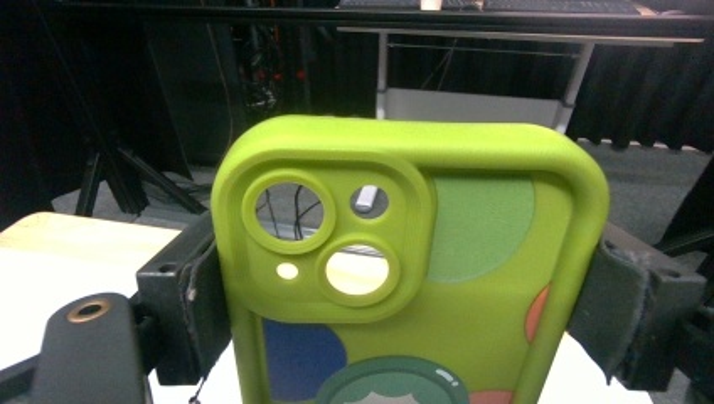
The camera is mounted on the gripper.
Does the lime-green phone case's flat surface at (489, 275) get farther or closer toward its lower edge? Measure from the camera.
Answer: Farther.
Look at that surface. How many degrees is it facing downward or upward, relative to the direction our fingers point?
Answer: Down by 4 degrees.
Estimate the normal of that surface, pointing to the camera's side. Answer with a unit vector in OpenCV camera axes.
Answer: (0.02, 0.37, -0.93)
